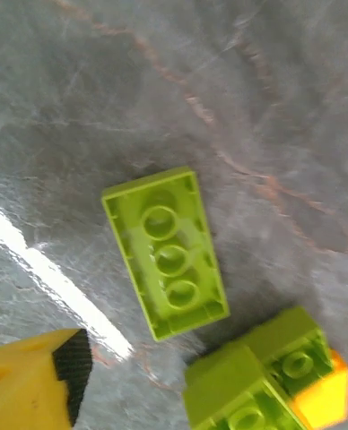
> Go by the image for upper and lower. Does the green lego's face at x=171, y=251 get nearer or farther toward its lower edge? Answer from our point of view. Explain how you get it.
Normal (right, down, forward): (0.20, 0.41, -0.89)
Result: Farther
